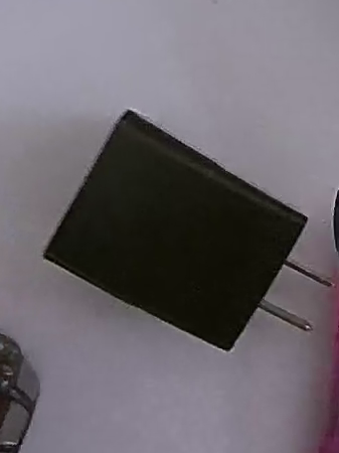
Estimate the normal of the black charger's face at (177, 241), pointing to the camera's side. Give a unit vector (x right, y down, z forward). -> x=-0.10, y=0.13, z=-0.99
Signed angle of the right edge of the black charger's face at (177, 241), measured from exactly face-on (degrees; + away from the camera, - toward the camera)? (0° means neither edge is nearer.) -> -5
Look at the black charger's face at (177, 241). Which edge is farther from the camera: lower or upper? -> The lower edge.
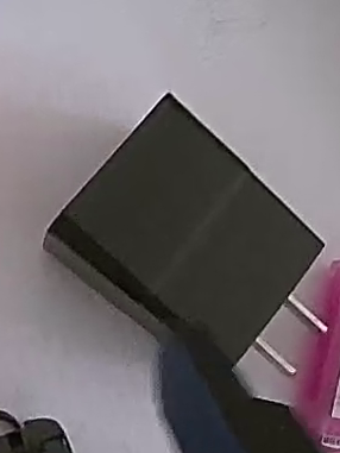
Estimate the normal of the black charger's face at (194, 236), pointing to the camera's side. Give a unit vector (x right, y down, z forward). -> x=0.24, y=-0.14, z=-0.96
